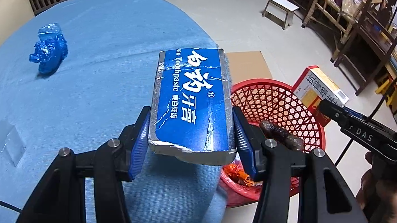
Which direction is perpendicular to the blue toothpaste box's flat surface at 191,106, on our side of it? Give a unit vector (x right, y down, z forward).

(0.04, -0.45, -0.89)

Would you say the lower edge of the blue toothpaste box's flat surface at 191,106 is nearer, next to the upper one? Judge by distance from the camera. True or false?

true

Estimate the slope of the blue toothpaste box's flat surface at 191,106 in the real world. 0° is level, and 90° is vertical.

0°

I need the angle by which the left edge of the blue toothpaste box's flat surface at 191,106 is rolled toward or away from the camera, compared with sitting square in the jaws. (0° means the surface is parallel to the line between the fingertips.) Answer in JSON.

{"direction": "away", "degrees": 1}

